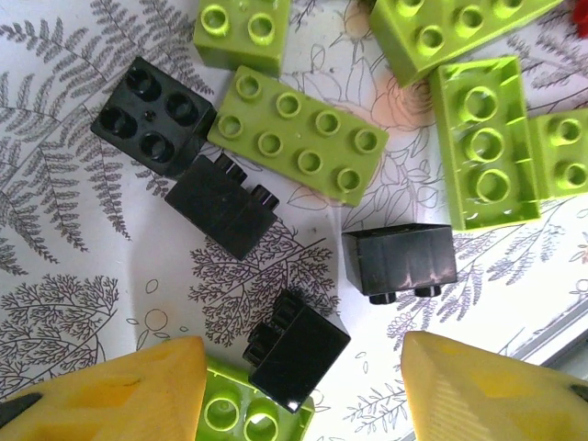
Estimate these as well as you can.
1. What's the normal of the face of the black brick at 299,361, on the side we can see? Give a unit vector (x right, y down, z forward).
x=0.03, y=-0.05, z=-1.00
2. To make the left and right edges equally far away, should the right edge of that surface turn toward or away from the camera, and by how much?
Turn it toward the camera by 2°.
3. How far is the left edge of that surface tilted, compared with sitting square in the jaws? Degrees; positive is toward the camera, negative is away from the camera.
3
